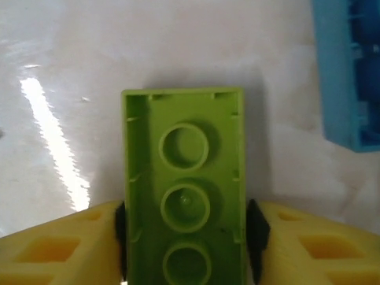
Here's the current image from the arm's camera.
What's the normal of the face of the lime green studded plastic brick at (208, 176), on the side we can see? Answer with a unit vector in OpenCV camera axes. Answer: [-0.07, 0.14, -0.99]
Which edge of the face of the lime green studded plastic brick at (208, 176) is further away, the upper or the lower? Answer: Lower.
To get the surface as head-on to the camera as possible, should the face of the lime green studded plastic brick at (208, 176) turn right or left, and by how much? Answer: Turn it 1 deg right.
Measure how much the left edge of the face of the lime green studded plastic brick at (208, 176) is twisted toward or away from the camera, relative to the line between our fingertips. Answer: 4 deg away.
